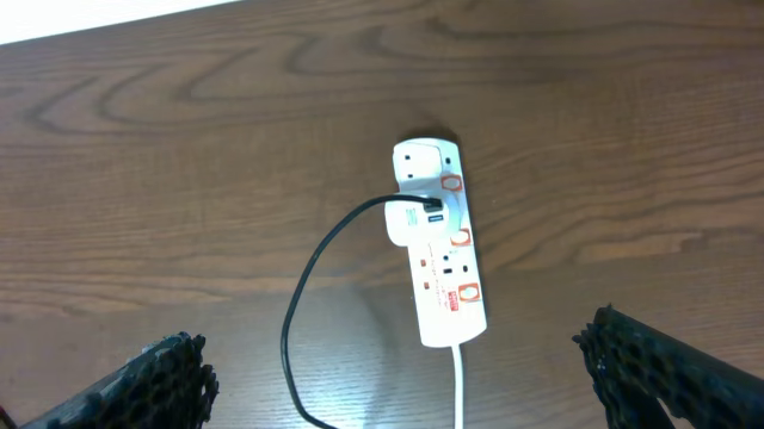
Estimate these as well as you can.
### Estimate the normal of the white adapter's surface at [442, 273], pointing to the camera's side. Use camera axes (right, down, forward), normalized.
x=-0.08, y=-0.06, z=-1.00

